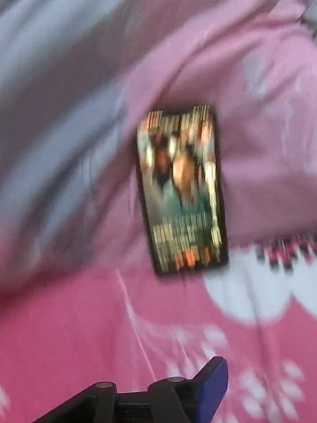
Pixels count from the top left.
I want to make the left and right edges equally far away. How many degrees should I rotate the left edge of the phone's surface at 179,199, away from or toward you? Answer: 0 degrees
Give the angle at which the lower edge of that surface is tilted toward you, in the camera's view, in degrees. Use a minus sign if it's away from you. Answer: -16
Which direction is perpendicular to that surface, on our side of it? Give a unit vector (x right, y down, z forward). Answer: [-0.05, 0.31, -0.95]
